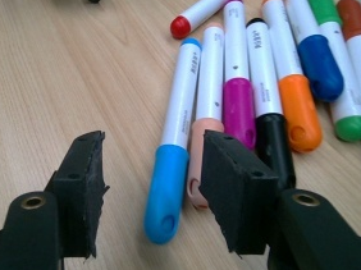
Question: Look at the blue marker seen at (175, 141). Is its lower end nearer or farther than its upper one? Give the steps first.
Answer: Ends: lower (157, 243); upper (192, 38)
Axis, upper to lower (right, down, forward): [-0.13, 0.82, -0.56]
Result: Nearer.

